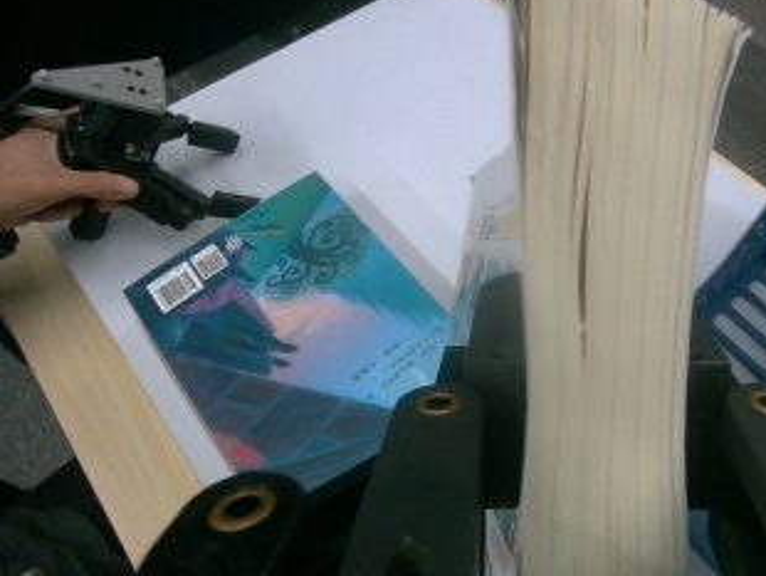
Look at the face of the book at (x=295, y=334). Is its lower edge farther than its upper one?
No

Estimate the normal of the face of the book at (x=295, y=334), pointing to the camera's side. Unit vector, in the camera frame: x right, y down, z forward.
(-0.23, -0.45, -0.86)

